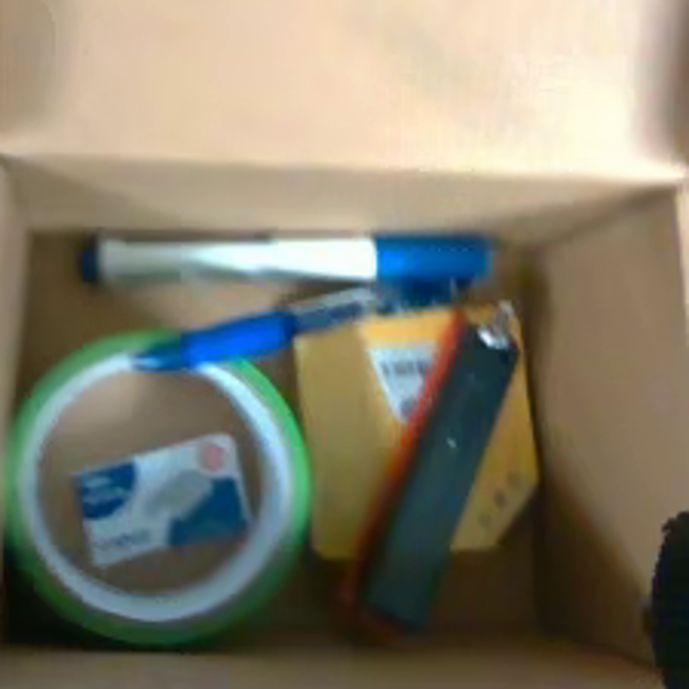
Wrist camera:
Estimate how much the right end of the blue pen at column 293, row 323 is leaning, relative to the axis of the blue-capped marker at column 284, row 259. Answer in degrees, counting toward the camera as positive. -29
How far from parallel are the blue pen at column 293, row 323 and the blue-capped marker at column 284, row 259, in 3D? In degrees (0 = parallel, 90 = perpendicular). 32°
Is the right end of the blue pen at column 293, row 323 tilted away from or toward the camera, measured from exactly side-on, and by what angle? Away by 33°
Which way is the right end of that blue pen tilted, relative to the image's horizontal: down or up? Up
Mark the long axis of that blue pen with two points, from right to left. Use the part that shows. column 455, row 280 and column 135, row 364
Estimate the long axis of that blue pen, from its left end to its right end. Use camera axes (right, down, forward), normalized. (0.79, -0.23, 0.56)
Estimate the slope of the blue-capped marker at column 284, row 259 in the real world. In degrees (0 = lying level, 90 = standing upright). 8°
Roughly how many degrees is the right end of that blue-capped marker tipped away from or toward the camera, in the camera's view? Away by 2°
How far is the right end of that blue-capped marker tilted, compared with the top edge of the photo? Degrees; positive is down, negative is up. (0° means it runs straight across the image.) 0
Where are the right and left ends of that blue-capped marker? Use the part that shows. column 494, row 259 and column 81, row 259
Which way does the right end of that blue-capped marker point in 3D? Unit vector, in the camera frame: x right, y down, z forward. (1.00, -0.01, 0.10)
